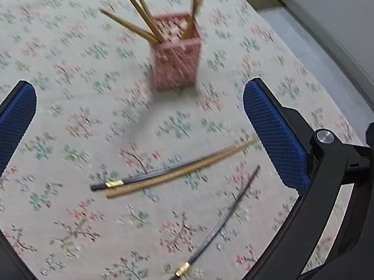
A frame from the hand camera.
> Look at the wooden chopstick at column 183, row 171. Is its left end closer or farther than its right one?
closer
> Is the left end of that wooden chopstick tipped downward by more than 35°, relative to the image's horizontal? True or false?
false
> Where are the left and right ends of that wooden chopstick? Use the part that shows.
column 105, row 194 and column 257, row 138
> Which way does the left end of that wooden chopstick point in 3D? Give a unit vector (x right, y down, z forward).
x=-0.91, y=0.33, z=-0.26
